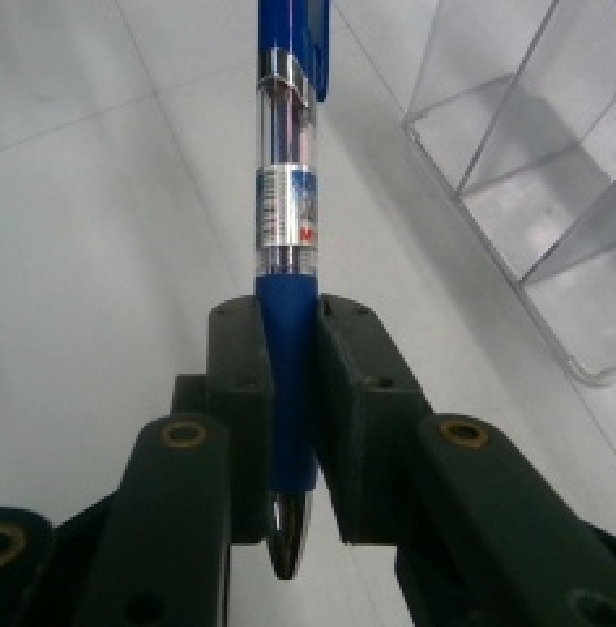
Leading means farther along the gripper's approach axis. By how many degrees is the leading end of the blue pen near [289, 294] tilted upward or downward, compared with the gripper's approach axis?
Upward by 75°.
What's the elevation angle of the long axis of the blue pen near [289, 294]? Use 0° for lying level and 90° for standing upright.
23°.
